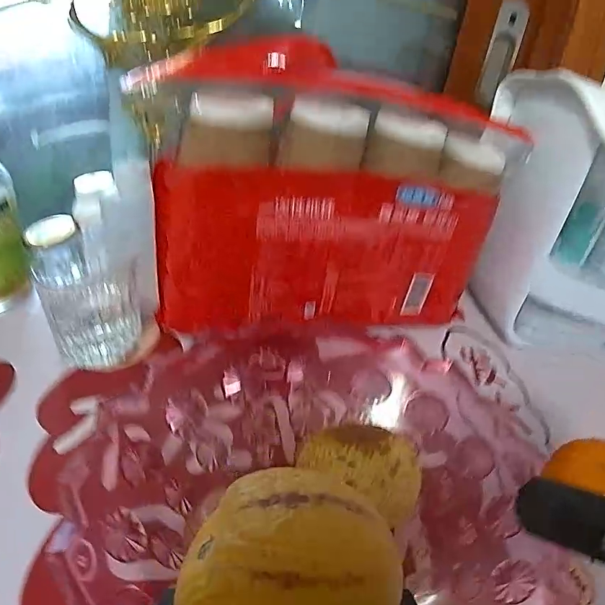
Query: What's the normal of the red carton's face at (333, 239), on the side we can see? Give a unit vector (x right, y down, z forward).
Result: [0.29, 0.57, -0.76]
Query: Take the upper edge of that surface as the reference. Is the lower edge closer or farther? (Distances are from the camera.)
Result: Farther
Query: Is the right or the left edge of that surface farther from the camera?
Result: Right
